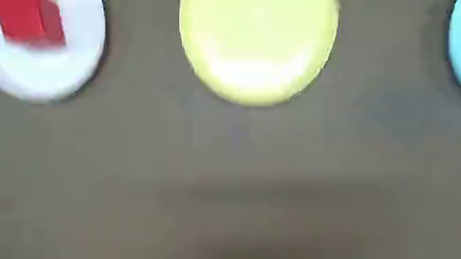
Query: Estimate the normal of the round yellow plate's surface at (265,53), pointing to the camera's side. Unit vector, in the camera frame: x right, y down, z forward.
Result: [-0.06, -0.03, -1.00]
